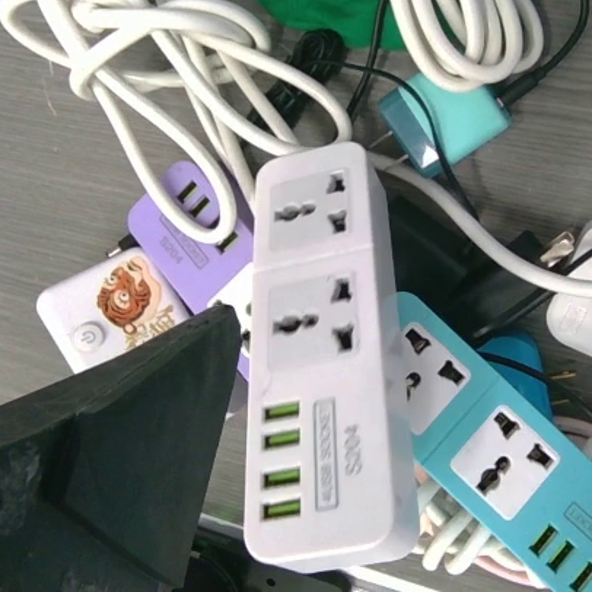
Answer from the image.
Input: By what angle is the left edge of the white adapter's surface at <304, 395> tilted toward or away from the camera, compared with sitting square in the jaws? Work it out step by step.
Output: Normal (right, down, forward): x=-0.35, y=-0.44, z=-0.83
Line between the fingertips: x=0.98, y=0.01, z=-0.20
Result: 10 degrees away from the camera
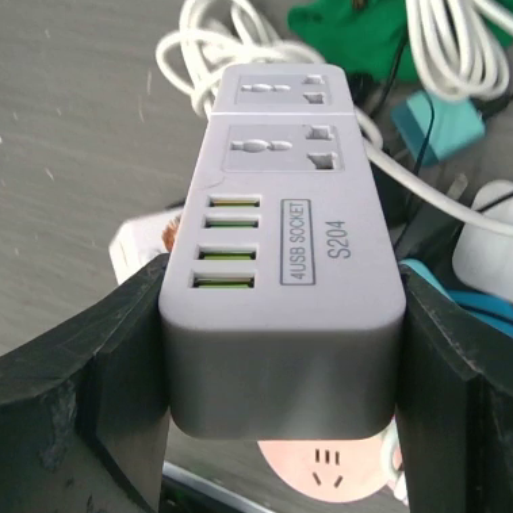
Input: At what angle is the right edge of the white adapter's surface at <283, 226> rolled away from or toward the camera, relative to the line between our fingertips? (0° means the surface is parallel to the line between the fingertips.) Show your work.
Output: Normal (right, down, forward): x=-0.04, y=-0.80, z=-0.59
Line between the fingertips: x=1.00, y=0.00, z=-0.06
Result: 0 degrees
